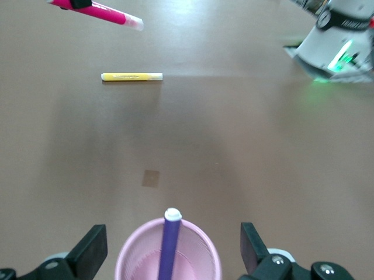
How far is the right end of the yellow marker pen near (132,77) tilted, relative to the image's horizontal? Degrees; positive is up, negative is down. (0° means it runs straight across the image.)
0

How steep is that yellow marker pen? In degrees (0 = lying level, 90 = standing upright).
2°

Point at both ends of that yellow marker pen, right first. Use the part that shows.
(162,77) and (101,77)

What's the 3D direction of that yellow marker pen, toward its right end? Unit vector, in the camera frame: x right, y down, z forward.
[0.96, -0.08, 0.27]

